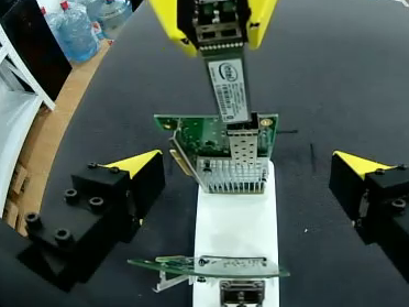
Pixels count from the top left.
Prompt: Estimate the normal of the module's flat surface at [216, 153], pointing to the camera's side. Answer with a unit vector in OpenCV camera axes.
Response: x=-0.08, y=0.88, z=-0.47

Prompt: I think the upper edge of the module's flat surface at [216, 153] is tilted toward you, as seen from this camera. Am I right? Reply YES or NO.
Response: YES

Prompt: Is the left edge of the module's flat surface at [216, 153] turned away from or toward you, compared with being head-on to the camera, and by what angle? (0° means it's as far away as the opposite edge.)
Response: away by 6°

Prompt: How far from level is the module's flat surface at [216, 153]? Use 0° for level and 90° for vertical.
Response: 85°

